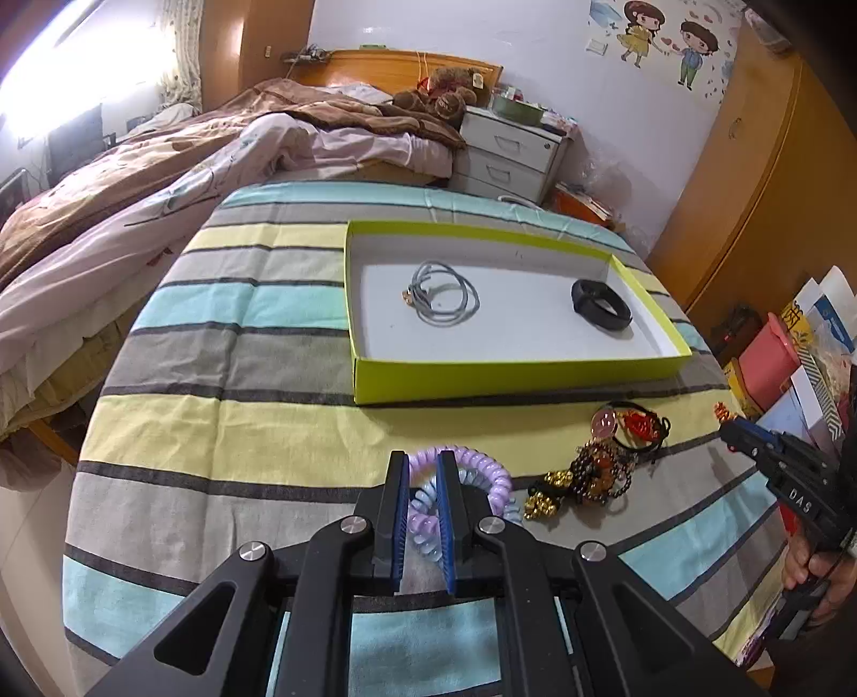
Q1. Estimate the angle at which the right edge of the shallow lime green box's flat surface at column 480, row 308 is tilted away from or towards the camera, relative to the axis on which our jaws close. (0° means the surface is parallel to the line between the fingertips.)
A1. 10° away.

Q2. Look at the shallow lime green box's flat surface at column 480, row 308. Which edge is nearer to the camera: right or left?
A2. Left.

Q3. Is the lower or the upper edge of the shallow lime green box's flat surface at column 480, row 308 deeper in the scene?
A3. Upper.

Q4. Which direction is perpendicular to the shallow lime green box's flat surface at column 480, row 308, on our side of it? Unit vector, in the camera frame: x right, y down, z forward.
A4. [0.19, -0.66, -0.72]

